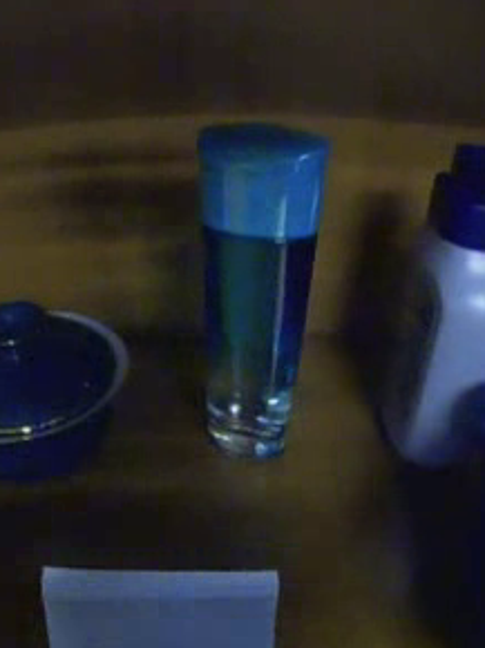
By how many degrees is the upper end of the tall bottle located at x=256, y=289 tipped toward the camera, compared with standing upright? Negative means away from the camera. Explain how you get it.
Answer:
Ends: upper x=266, y=123; lower x=243, y=456
Axis, lower to upper (right, down, forward): x=0.04, y=-0.81, z=-0.59
Up: x=0.03, y=-0.84, z=-0.54
Result: 3
